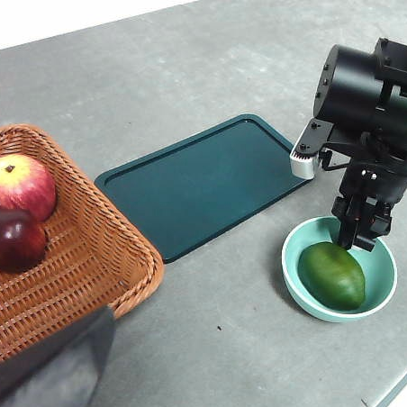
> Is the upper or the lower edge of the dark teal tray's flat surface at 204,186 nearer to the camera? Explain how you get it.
Normal (right, down, forward): x=-0.01, y=-0.65, z=-0.76
Result: lower
